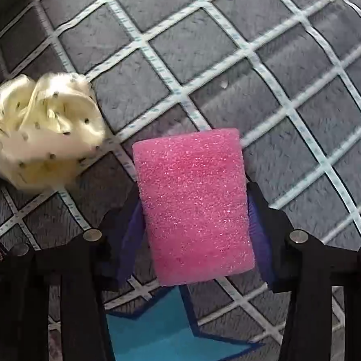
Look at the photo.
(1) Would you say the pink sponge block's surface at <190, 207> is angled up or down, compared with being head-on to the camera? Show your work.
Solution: Normal (right, down, forward): (-0.03, 0.16, -0.99)
Result: down
